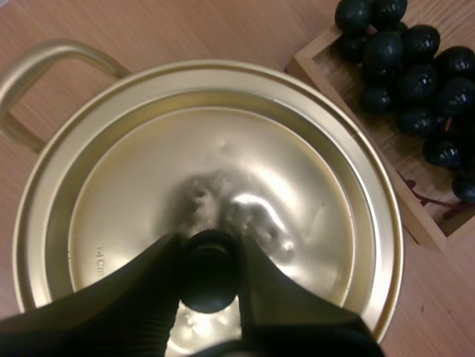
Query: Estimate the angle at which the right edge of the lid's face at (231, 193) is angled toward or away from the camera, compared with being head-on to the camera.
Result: 0°.
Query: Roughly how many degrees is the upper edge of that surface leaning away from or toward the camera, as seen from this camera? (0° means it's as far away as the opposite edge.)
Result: Toward by 8°.
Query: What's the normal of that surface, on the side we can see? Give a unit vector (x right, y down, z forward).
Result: [0.02, 0.09, -1.00]
